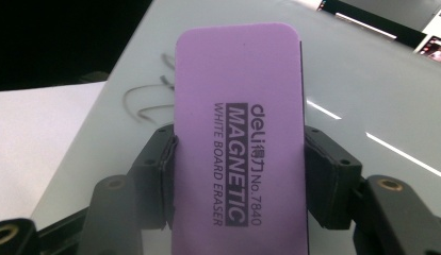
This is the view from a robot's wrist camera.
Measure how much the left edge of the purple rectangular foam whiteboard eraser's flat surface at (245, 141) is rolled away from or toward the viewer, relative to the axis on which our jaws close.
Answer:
away by 10 degrees
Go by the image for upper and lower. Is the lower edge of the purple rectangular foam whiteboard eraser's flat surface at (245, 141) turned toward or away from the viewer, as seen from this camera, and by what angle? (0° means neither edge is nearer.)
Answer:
toward by 2 degrees
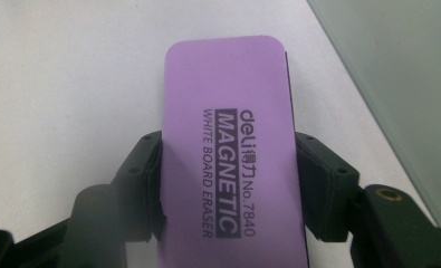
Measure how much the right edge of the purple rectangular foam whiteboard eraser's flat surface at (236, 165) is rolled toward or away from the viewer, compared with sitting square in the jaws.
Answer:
toward by 5 degrees
